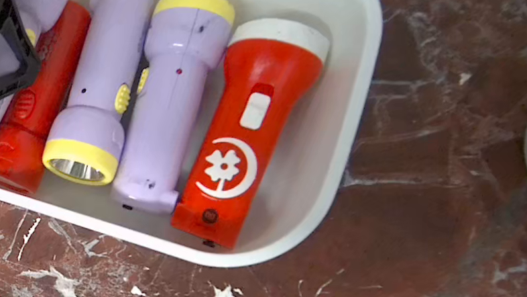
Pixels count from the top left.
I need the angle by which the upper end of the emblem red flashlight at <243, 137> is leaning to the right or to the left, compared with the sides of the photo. right by 22 degrees
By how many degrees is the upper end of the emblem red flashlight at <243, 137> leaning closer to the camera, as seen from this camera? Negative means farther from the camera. -11
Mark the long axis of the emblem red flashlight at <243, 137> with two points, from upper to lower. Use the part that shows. <289, 20> and <202, 239>
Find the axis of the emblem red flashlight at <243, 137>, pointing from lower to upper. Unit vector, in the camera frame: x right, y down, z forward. (0.31, -0.93, 0.18)
